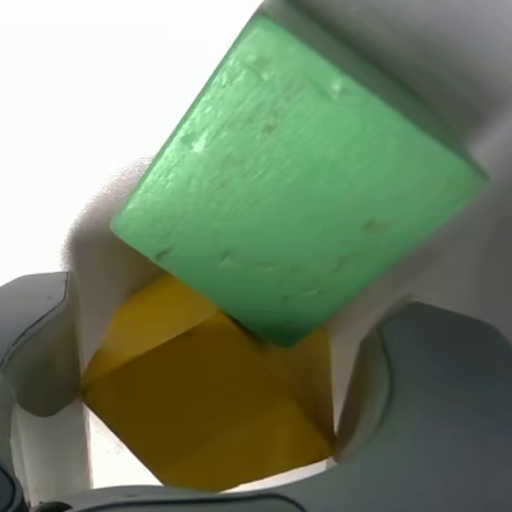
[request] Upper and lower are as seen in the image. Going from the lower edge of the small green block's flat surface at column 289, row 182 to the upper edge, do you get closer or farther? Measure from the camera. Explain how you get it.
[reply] Normal (right, down, forward): x=-0.06, y=0.46, z=-0.89
Result: Closer.
